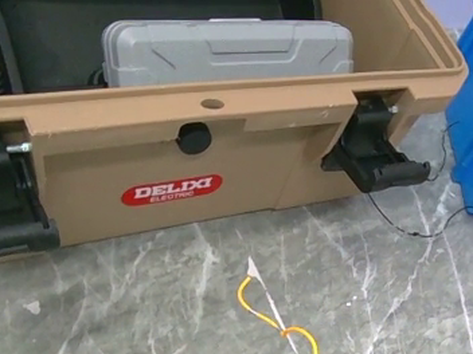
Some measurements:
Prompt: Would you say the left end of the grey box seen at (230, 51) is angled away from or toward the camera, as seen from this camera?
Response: toward

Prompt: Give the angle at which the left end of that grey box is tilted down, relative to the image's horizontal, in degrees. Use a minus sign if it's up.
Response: 2

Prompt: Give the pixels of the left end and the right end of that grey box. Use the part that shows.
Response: (101, 54) and (352, 47)

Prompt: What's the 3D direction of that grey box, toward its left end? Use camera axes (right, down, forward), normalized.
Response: x=-0.90, y=0.14, z=-0.41

